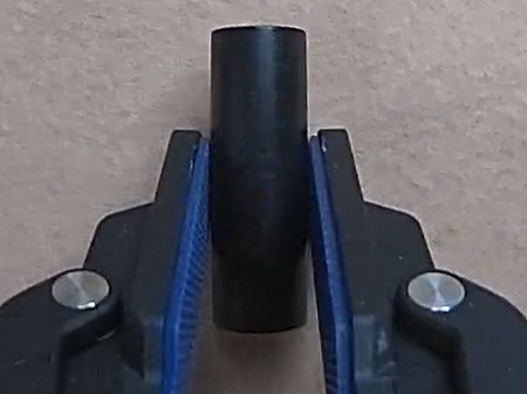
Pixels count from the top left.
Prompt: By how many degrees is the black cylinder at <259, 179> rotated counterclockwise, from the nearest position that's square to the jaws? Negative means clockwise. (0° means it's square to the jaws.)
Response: 0

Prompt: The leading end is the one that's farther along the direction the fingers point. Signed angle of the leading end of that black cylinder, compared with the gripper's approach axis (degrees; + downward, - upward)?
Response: -67

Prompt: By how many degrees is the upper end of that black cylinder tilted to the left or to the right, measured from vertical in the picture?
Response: 0°

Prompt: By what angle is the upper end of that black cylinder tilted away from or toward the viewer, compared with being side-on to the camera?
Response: Toward by 9°

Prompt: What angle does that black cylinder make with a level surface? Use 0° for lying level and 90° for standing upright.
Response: 7°

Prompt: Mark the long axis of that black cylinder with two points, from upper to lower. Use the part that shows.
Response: <260, 26> and <258, 332>

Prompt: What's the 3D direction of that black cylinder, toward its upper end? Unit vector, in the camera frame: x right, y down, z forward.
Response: (0.00, -0.99, -0.17)

